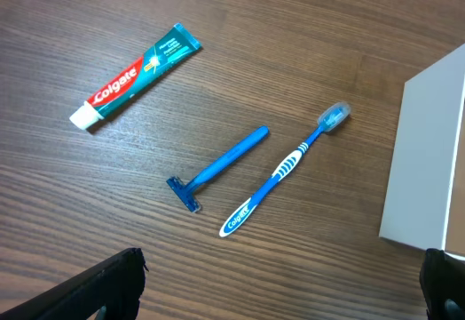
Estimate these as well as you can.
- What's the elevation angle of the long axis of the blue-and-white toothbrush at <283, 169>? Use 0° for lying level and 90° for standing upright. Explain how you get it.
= Ends: upper <345, 103>; lower <220, 236>
Axis, lower to upper (right, down, forward): (0.70, -0.71, 0.08)
Up: (-0.02, -0.12, -0.99)
Result: 0 degrees.
